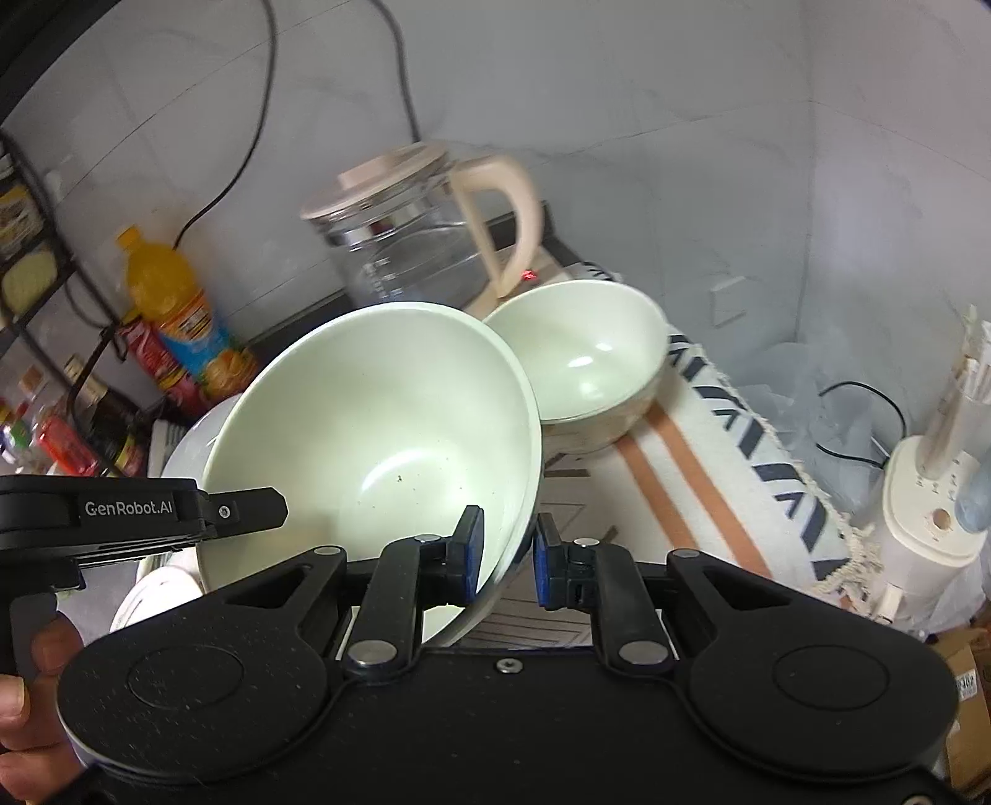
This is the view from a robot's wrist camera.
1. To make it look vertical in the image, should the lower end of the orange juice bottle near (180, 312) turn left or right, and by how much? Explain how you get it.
Ends: lower (239, 394); upper (128, 228)
Result: Turn it 34° left
